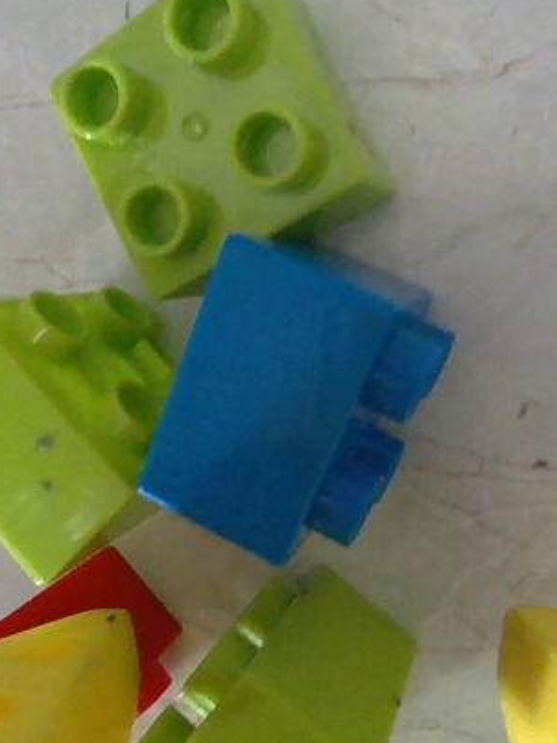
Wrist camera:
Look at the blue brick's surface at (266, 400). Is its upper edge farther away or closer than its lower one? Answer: closer
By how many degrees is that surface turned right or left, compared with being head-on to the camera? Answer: left by 19 degrees
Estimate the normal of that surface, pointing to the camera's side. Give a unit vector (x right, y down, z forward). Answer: [-0.31, 0.14, -0.94]
